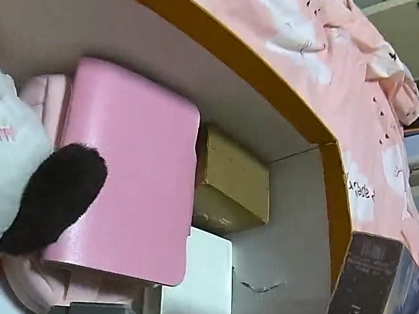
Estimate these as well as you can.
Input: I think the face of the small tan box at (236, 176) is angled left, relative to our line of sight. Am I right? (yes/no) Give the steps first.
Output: Normal (right, down, forward): [0.71, -0.32, -0.63]
Result: No
